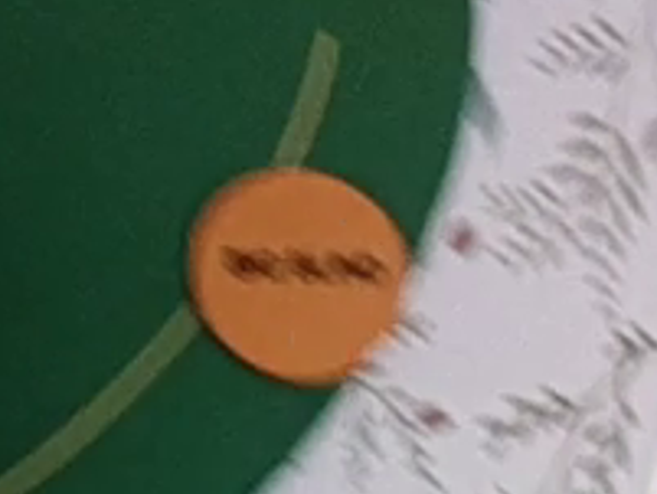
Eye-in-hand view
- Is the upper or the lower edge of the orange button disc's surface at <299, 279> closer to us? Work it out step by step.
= Normal (right, down, forward): (0.18, -0.34, -0.92)
Result: lower
